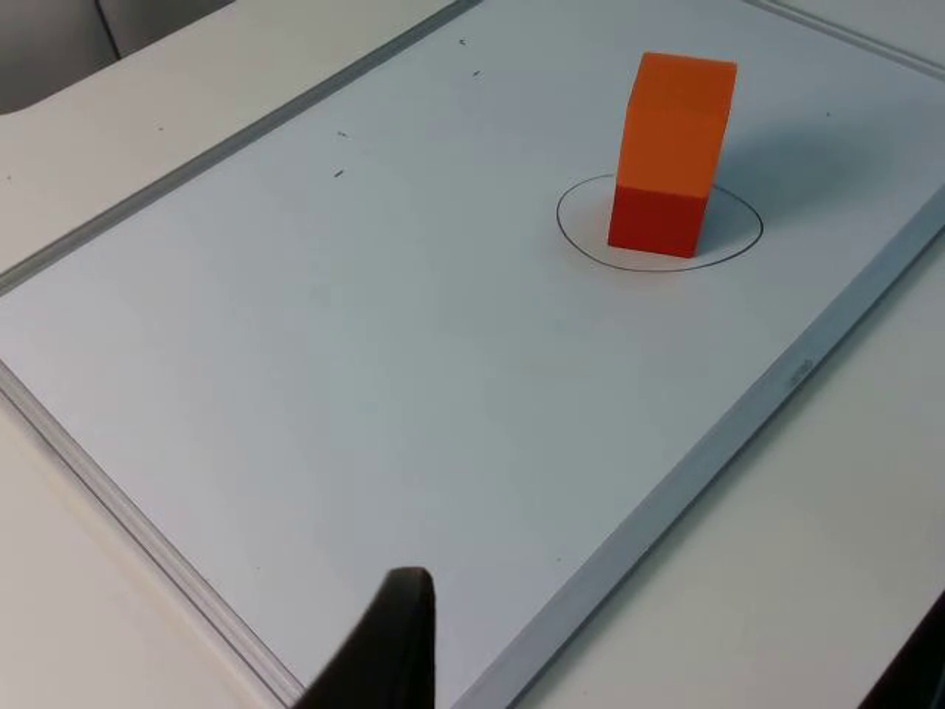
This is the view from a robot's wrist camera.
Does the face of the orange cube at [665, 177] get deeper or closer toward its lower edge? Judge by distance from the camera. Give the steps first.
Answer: Normal (right, down, forward): [-0.26, 0.77, -0.58]
Result: Deeper
